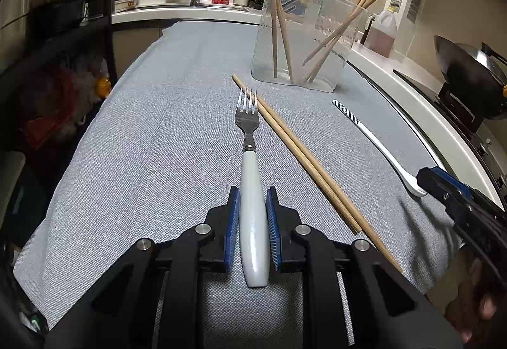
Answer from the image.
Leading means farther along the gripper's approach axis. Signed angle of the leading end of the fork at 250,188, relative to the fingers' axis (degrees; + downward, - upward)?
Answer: -23
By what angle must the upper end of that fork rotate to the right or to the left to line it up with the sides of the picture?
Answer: turn it right by 3 degrees
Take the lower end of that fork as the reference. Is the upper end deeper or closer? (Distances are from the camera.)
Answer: deeper
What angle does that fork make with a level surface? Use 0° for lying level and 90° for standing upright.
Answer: 6 degrees
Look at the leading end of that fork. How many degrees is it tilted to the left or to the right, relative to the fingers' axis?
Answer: left by 3 degrees
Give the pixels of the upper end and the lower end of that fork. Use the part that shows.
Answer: 245,87 and 257,287
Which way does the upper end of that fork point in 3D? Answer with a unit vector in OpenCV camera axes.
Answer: x=-0.05, y=-0.73, z=0.68
